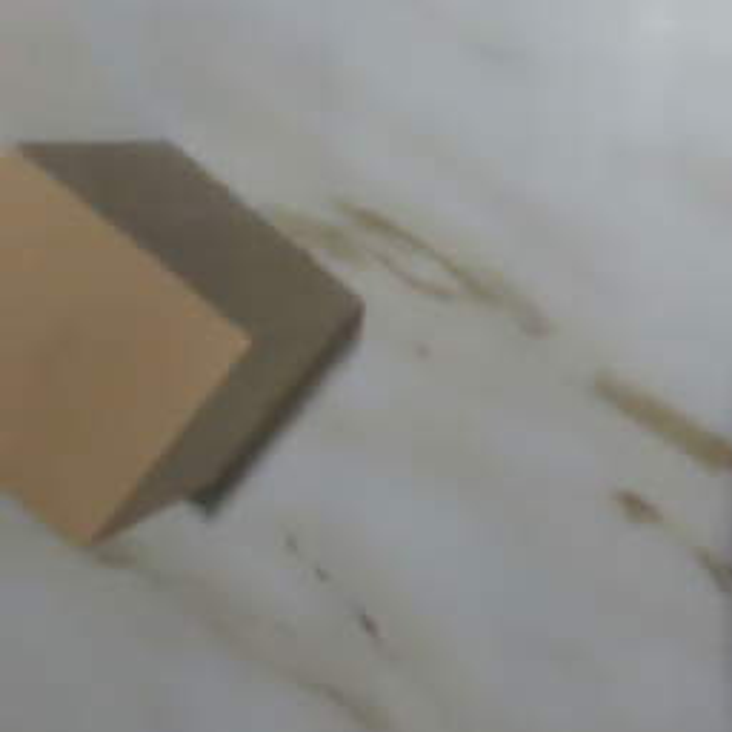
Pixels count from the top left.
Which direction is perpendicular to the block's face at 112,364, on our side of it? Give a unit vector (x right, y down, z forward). [-0.38, 0.16, -0.91]
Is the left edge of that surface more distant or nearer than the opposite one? More distant
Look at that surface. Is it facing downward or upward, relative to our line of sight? Down
